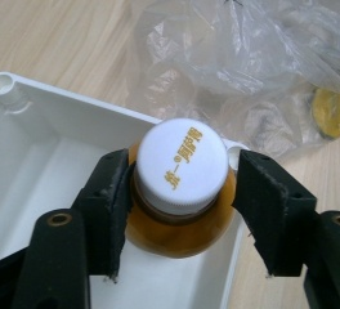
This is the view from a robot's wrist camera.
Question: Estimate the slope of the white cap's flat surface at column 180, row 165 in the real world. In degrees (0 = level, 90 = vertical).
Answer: 3°.

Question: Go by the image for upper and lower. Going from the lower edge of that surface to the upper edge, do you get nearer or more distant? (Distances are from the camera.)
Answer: More distant.

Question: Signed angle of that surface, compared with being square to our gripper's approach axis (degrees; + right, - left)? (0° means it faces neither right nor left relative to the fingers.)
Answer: 5

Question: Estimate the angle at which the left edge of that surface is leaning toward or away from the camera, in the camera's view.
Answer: Toward by 8°.

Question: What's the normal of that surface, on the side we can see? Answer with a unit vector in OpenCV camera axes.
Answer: (0.10, -0.36, -0.93)

